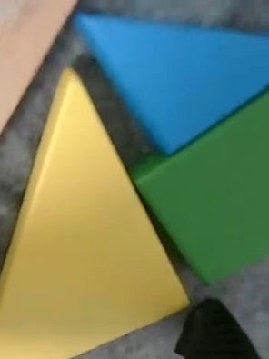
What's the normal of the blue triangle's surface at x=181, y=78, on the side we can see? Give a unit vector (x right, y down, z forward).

(0.28, 0.32, -0.90)

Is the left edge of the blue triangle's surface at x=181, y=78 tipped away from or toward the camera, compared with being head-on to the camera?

Toward the camera.

